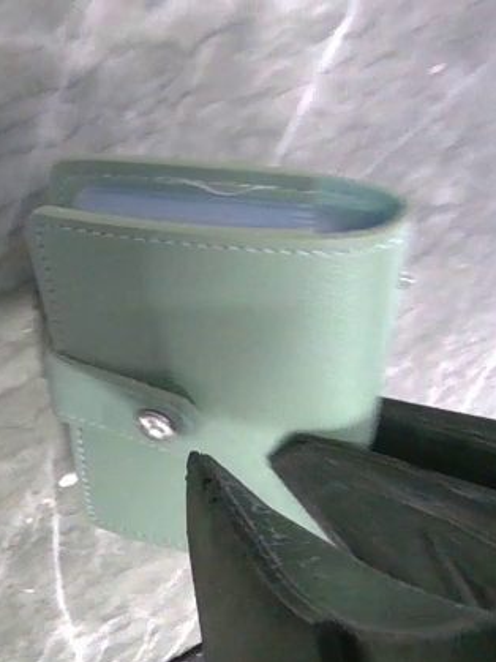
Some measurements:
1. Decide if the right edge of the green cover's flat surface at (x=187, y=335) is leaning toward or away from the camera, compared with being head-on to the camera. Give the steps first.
Normal (right, down, forward): (-0.28, 0.57, -0.77)
Result: Toward.
